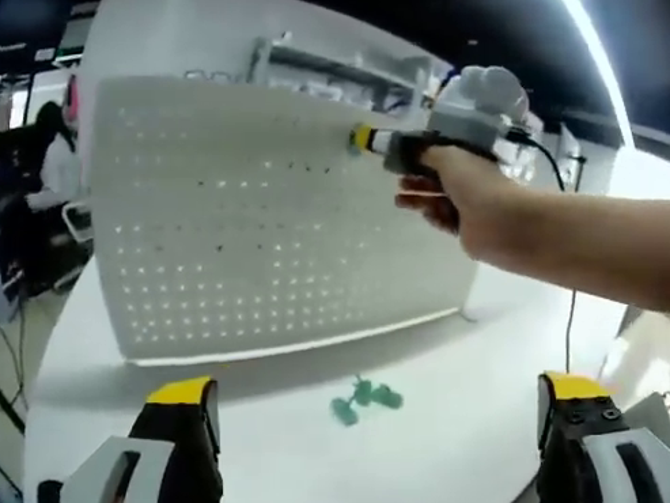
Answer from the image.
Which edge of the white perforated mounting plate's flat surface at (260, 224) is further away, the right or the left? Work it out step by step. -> Normal (right, down, forward): [0.44, 0.39, -0.81]
Result: the right edge
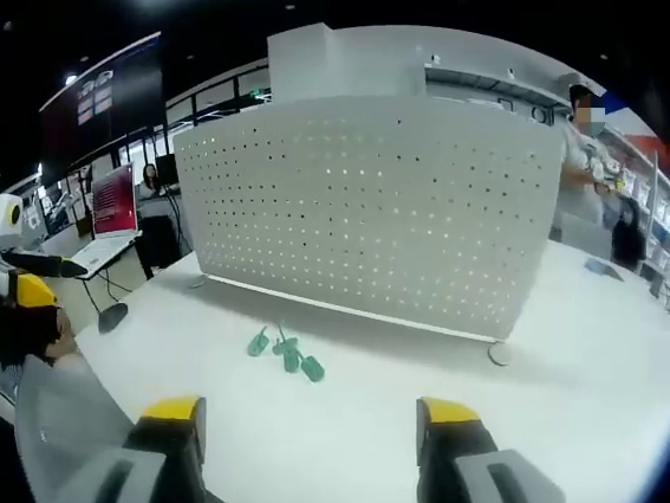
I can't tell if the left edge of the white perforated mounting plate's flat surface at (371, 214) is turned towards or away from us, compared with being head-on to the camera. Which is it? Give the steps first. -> Normal (right, down, forward): [-0.35, 0.41, -0.84]
Result: away from us
